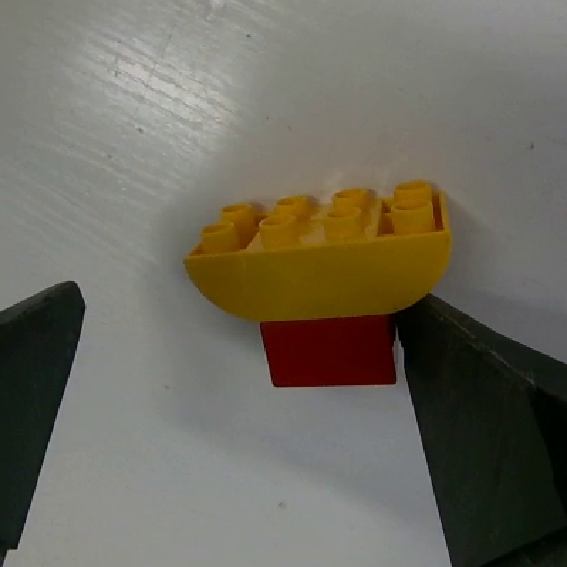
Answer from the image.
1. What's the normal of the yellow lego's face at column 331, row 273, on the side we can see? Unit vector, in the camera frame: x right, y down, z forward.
(-0.17, 0.50, -0.85)
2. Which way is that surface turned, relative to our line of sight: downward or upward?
downward
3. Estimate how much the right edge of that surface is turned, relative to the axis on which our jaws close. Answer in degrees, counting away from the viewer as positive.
-11
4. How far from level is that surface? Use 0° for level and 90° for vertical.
4°
